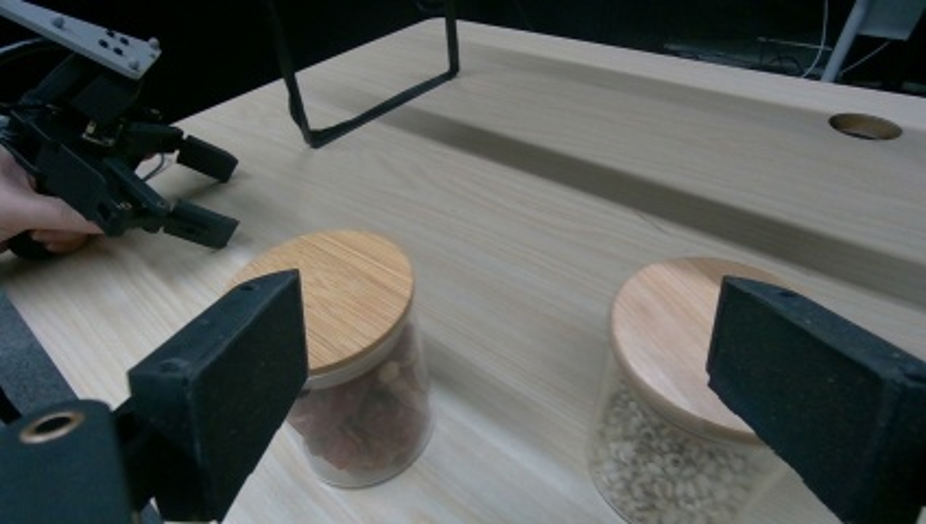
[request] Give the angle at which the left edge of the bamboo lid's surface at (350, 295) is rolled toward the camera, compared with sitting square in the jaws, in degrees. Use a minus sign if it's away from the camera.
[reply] -4
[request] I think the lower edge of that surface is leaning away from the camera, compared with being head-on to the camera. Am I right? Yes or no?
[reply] no
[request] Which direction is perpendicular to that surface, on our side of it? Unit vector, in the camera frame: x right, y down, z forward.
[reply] x=-0.07, y=-0.74, z=-0.67
